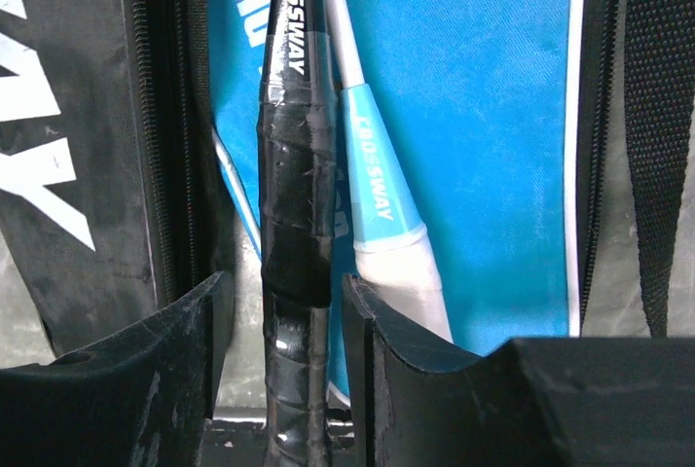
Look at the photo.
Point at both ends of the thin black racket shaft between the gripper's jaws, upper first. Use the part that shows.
(301, 0) and (295, 466)
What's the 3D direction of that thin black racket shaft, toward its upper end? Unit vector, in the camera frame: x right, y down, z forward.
x=0.05, y=-0.93, z=-0.36
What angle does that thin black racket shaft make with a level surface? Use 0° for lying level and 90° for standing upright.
1°
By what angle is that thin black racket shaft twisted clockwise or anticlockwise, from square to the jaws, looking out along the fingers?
1° clockwise
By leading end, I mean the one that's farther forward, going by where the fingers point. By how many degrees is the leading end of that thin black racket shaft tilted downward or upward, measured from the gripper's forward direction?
61° upward
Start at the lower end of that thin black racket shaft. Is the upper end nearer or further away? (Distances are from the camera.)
nearer
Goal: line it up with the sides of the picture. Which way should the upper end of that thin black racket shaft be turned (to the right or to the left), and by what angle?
turn it 1° to the left
